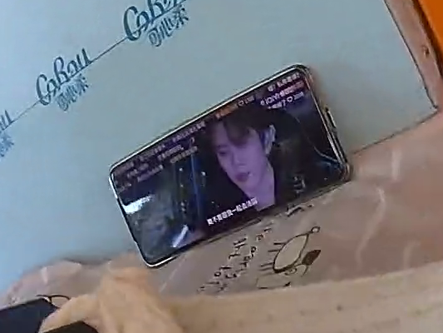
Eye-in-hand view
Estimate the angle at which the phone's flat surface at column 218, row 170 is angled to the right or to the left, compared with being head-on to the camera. 28 degrees left.
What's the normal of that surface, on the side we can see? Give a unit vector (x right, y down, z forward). [-0.46, 0.09, -0.88]
